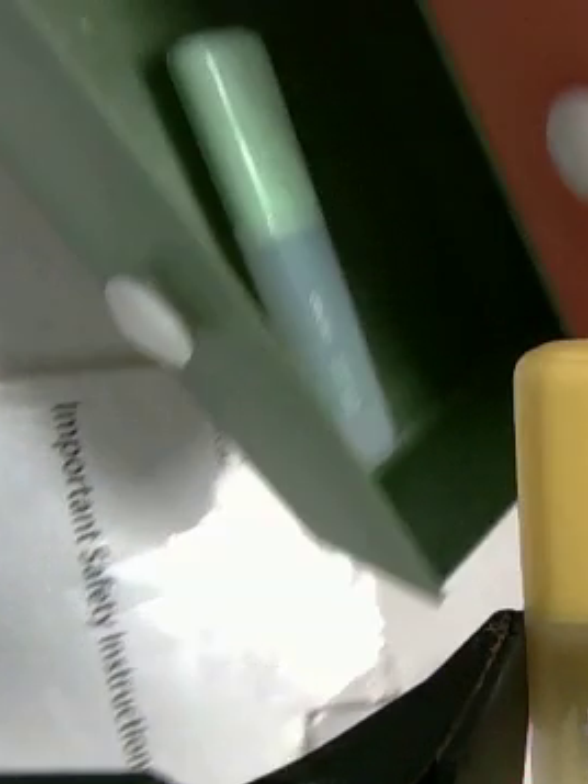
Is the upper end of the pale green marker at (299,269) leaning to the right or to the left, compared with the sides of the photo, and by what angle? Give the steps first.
Ends: upper (204,32); lower (379,467)
Result: 22 deg to the left.

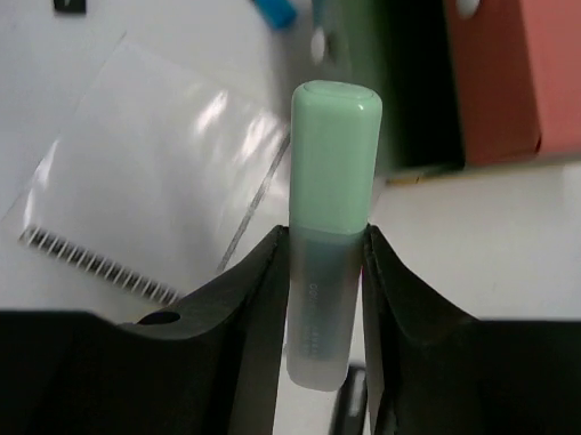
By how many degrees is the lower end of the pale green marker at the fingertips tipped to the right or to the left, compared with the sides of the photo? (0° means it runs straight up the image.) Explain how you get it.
Ends: lower (320,389); upper (334,82)
Result: 3 deg to the left.

